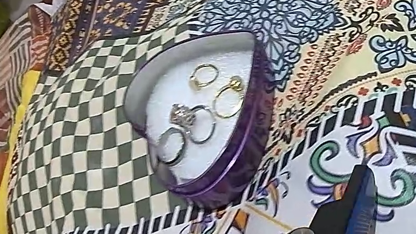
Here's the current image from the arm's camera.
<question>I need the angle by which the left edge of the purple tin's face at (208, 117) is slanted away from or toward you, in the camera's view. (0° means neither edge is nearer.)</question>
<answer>33 degrees away</answer>
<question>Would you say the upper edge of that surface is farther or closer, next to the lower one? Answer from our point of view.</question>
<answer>farther</answer>
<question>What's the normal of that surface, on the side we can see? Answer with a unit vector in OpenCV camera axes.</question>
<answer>(-0.49, -0.46, -0.75)</answer>
